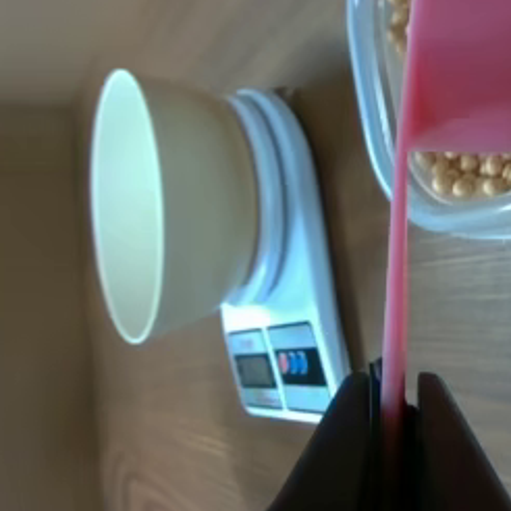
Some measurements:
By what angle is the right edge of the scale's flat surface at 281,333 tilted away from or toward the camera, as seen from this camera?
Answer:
Toward the camera by 65°.
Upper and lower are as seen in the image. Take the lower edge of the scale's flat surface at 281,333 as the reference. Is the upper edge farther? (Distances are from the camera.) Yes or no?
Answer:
No.
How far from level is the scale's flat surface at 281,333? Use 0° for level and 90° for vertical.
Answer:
7°.
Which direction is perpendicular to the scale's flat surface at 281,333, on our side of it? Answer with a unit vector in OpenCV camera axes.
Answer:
(-0.89, 0.20, -0.40)
